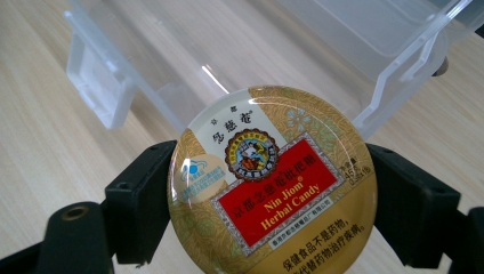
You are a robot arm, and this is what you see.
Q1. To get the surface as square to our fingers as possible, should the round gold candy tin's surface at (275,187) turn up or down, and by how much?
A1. Turn it 31 degrees down

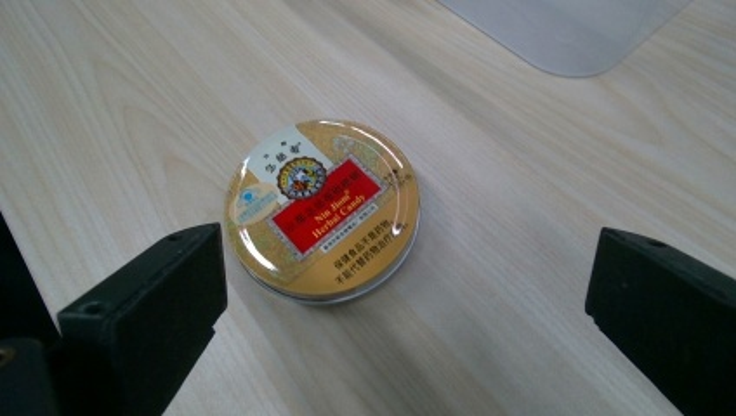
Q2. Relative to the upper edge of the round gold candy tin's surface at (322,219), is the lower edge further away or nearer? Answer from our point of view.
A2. Nearer

